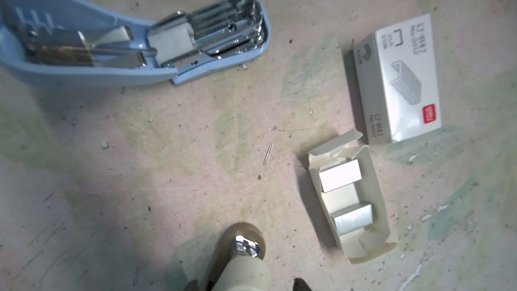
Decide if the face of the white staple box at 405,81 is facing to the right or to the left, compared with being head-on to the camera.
right
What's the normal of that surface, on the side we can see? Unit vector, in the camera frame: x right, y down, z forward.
x=0.13, y=-0.03, z=-0.99
